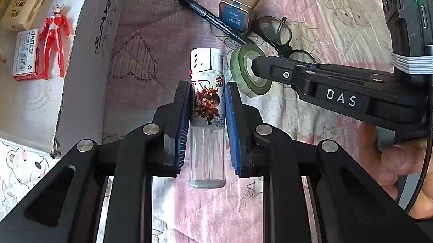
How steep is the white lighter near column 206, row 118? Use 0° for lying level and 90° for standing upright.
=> 9°
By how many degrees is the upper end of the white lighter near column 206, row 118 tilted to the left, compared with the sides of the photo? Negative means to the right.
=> -2
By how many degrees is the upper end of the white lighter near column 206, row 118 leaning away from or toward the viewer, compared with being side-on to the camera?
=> 5° away from the viewer
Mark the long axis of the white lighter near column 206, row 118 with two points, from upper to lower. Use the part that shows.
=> column 209, row 48 and column 204, row 188
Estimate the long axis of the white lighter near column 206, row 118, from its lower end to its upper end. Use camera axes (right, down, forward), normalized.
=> [0.02, -1.00, 0.07]
